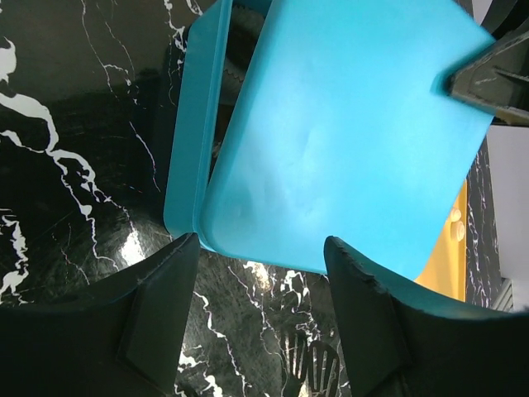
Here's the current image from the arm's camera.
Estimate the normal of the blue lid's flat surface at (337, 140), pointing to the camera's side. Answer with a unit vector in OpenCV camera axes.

[0.37, 0.26, -0.89]

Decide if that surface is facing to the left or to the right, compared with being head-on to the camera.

Right.

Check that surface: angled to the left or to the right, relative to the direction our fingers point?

Right.

